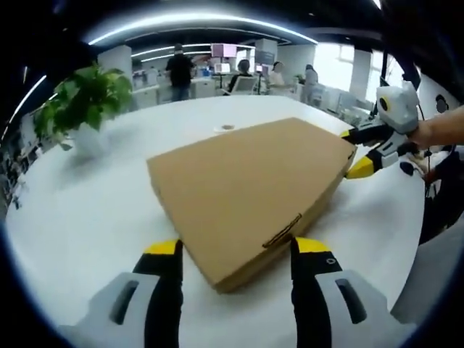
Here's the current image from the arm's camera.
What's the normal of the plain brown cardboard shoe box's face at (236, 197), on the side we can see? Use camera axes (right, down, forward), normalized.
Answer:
x=0.04, y=-0.77, z=-0.64
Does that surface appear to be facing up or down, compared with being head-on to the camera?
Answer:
up
